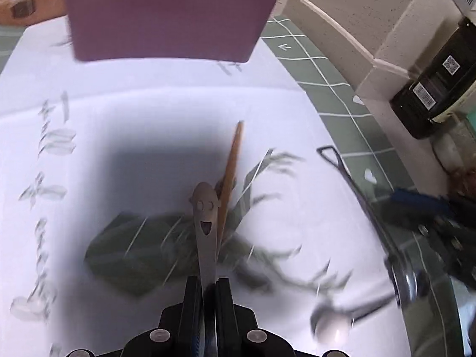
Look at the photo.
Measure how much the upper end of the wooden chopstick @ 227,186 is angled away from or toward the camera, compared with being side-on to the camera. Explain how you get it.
Ends: upper 239,120; lower 215,251
Axis, lower to upper (right, down, forward): x=0.13, y=-0.81, z=0.58
Result: 36 deg away from the camera.
